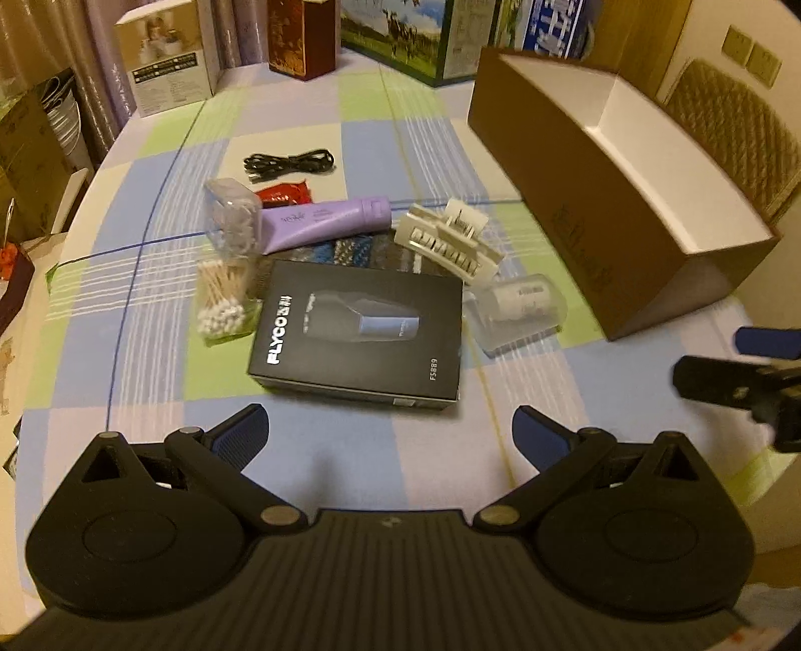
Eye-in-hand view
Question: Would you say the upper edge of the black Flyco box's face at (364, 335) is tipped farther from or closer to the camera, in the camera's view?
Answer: Farther

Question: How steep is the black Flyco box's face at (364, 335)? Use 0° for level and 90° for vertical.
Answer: 12 deg

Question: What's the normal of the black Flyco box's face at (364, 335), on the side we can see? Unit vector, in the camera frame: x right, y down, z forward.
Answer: (0.05, -0.31, -0.95)

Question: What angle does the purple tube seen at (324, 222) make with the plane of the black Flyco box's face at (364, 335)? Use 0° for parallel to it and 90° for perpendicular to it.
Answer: 2 deg

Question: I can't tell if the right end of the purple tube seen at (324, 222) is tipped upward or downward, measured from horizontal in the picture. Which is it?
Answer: Up

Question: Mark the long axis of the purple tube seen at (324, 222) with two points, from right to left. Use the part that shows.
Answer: (391, 212) and (258, 235)

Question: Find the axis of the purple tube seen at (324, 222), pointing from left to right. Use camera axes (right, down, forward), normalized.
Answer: (0.99, -0.16, 0.06)

